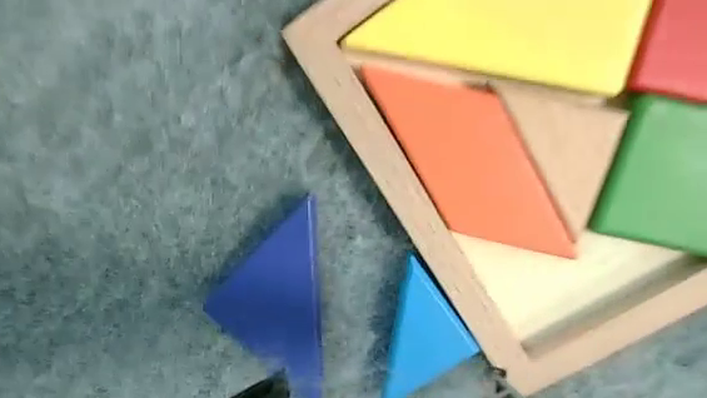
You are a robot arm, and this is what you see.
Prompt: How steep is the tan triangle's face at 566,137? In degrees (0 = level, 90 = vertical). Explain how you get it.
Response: Normal (right, down, forward): x=-0.05, y=0.07, z=-1.00
Up: x=-0.02, y=0.16, z=-0.99
Result: 5°

